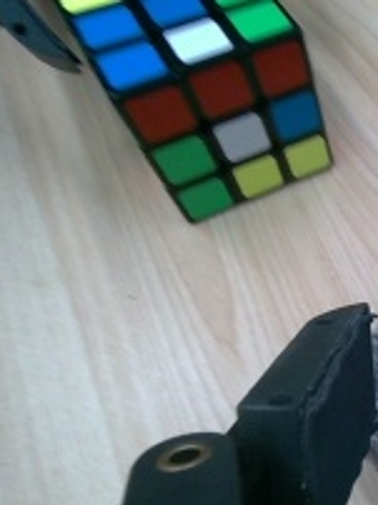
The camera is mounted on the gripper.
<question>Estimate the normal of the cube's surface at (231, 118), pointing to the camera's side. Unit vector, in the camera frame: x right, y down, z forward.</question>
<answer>x=0.28, y=0.65, z=-0.71</answer>
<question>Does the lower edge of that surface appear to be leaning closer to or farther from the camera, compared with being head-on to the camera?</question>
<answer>farther from the camera</answer>
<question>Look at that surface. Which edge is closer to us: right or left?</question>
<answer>the left edge</answer>
